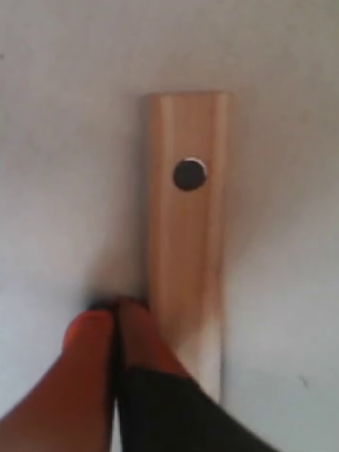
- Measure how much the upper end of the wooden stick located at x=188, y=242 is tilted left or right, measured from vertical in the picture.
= 1 degree left.
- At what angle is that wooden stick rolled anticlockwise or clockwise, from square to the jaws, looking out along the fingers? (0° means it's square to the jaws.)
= 4 degrees anticlockwise.
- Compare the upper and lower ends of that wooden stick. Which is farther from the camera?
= Lower.
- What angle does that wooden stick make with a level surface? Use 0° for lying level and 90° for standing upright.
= 2 degrees.
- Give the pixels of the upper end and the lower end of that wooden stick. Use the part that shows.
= x=187, y=93 and x=191, y=399
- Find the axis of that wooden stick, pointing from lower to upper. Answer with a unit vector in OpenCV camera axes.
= (-0.02, -0.94, -0.34)
